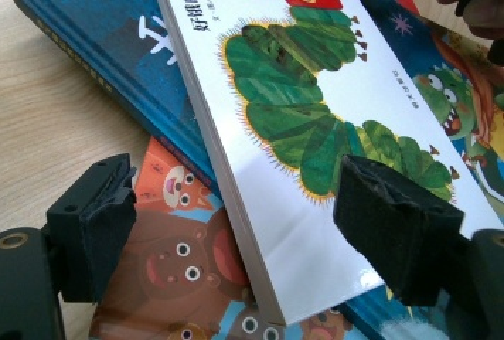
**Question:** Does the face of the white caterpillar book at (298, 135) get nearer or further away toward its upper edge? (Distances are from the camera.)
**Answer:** Further away.

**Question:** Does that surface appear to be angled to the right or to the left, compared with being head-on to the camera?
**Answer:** Right.

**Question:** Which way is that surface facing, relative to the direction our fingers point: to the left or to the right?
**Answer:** Right.

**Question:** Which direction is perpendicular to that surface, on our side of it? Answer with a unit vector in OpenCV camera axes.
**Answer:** (0.41, -0.39, -0.83)

